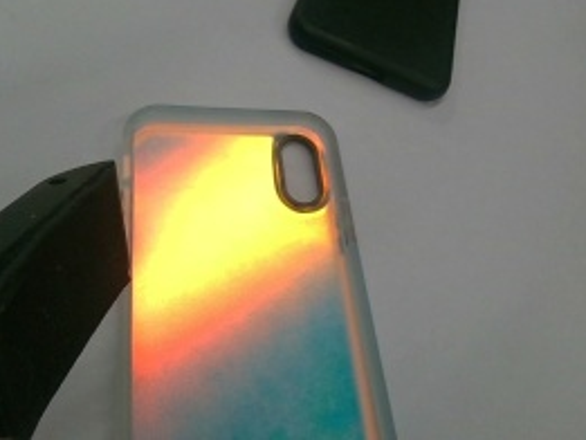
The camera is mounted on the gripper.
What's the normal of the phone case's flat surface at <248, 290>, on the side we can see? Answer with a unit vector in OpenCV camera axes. [0.27, -0.38, -0.88]
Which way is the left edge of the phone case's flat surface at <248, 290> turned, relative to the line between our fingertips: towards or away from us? Towards
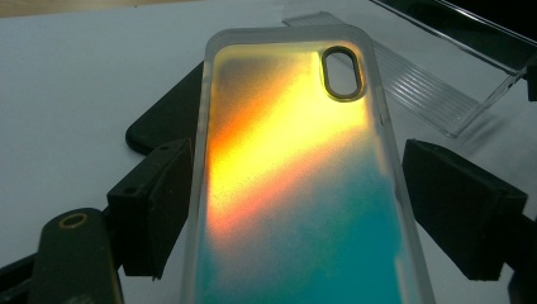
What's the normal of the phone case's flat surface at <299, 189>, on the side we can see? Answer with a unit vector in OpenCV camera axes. [-0.06, -0.41, -0.91]
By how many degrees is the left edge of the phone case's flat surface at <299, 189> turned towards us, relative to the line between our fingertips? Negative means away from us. -3
